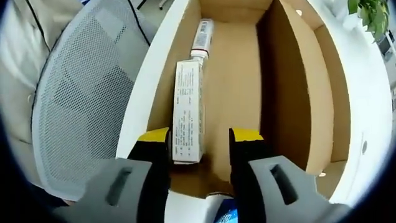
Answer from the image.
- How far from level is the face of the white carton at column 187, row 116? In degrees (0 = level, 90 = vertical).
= 3 degrees
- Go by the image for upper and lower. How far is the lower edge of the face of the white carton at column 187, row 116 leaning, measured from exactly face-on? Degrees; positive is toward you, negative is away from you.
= 8
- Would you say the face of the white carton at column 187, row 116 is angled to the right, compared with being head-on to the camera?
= No
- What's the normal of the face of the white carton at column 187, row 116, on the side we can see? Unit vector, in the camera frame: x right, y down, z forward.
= [-0.10, -0.17, -0.98]
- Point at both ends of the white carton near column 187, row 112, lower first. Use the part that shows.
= column 185, row 163 and column 190, row 59
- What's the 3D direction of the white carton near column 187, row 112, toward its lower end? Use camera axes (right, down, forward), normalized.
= [-0.03, 0.99, -0.17]
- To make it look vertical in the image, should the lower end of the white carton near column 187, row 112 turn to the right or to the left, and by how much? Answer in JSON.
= {"turn": "right", "degrees": 3}
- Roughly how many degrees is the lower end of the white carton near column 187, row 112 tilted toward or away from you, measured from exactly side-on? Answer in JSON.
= {"direction": "toward", "degrees": 11}
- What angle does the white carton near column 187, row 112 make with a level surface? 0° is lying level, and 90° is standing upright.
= 1 degree
